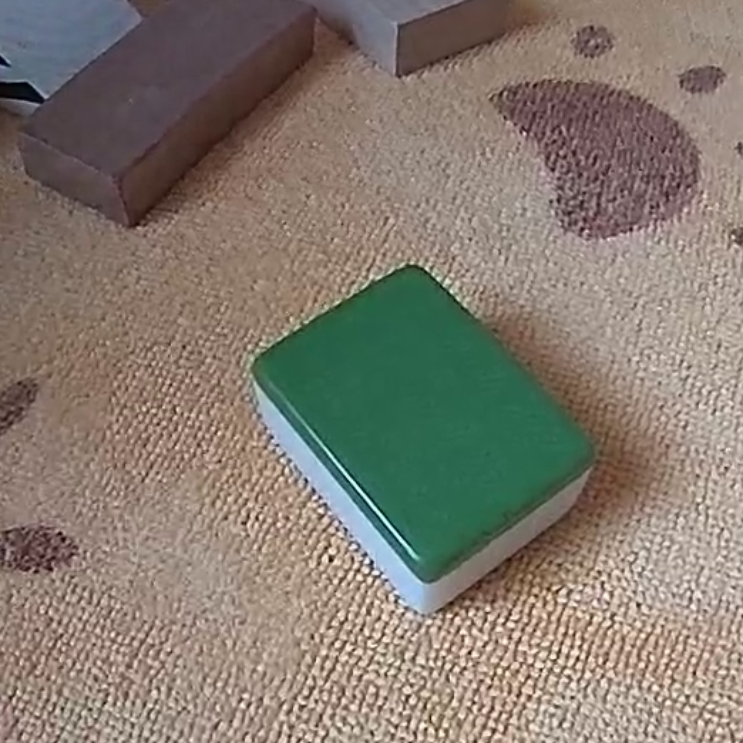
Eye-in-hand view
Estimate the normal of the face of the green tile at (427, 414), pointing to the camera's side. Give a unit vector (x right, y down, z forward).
[-0.04, -0.51, -0.86]
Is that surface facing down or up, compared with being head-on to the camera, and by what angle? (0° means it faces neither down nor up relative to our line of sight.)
28 degrees up
